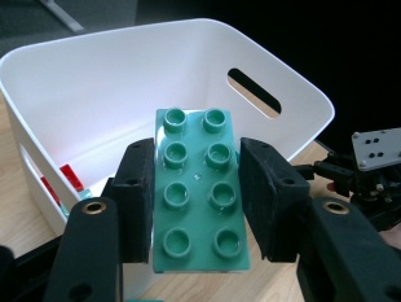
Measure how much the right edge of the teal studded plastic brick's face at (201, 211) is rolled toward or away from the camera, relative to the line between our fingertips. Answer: Toward by 1 deg
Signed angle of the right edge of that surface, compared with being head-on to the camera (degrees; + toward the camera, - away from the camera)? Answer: -5
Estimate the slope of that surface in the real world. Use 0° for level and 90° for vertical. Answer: 18 deg
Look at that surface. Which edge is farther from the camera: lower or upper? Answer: Upper
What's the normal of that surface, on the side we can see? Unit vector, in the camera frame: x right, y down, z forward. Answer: [0.08, -0.53, -0.84]
